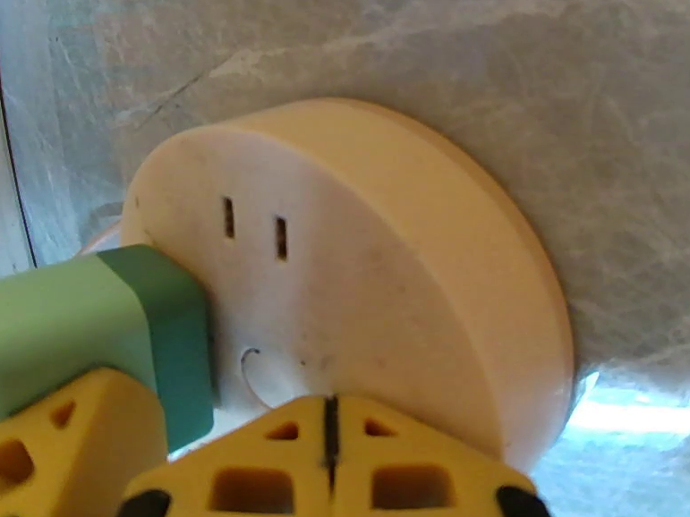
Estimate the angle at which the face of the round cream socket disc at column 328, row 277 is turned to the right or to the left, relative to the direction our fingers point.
To the left by 41°

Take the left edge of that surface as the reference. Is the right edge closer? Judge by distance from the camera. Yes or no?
Yes

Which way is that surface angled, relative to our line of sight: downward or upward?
Downward

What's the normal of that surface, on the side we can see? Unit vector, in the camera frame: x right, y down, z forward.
(-0.60, 0.31, -0.74)

